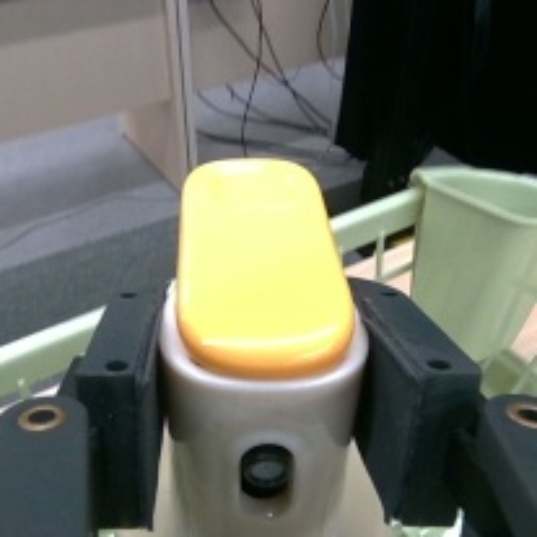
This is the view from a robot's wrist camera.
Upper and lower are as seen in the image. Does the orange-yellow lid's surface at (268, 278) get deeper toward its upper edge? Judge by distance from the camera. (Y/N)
Y
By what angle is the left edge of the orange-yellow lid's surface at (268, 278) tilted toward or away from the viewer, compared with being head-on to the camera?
5 degrees toward the viewer
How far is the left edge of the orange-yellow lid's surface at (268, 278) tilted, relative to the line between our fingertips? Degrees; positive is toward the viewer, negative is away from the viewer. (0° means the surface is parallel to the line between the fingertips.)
0
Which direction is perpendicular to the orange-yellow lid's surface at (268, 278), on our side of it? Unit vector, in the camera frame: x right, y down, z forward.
(0.06, -0.76, -0.65)
